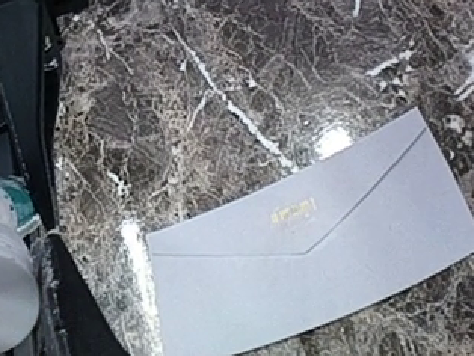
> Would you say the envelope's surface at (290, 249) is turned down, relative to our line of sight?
No
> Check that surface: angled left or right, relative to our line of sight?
Left
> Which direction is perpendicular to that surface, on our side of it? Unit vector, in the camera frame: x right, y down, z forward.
[-0.29, -0.36, -0.89]
